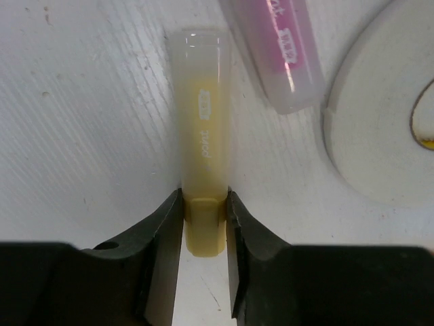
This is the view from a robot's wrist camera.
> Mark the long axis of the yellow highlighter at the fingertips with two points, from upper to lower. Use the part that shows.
(200, 30) and (207, 256)
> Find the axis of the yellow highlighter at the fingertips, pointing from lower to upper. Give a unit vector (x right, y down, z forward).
[-0.01, -0.92, -0.40]
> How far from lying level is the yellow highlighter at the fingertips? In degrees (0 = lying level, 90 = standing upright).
6 deg.
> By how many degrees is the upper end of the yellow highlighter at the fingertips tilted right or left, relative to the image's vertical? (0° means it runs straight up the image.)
Left by 2 deg.
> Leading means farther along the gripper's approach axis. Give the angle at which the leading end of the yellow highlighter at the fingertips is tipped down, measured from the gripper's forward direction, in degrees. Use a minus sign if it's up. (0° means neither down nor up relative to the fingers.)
-64
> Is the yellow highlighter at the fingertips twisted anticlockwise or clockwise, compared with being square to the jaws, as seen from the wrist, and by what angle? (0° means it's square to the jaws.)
Anticlockwise by 1 deg.
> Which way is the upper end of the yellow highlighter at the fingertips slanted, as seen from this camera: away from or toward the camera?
Toward.
